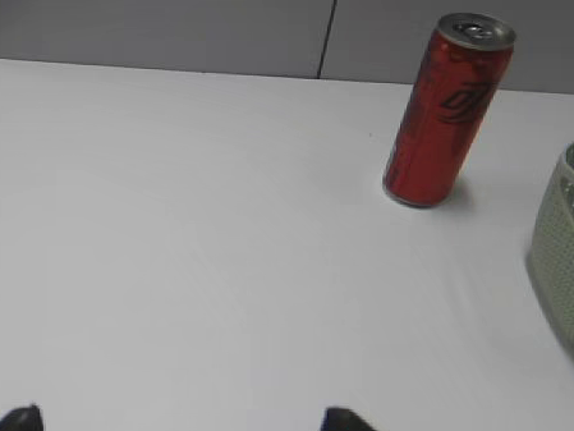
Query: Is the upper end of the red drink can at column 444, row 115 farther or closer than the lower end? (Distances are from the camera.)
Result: closer
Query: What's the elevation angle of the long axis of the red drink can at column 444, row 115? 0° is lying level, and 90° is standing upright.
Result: 87°
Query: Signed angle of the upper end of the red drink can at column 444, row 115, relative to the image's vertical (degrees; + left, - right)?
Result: -23
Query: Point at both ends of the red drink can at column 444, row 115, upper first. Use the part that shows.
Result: column 485, row 15 and column 407, row 204
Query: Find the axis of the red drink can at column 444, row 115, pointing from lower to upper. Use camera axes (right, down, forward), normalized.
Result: [0.15, -0.72, -0.68]
